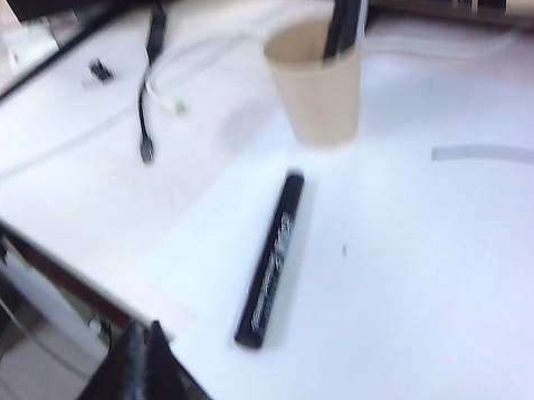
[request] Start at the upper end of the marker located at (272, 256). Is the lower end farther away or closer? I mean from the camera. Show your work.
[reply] Ends: lower (246, 346); upper (297, 173)
Axis, upper to lower (right, down, forward): x=-0.26, y=0.75, z=-0.61
Result: Closer
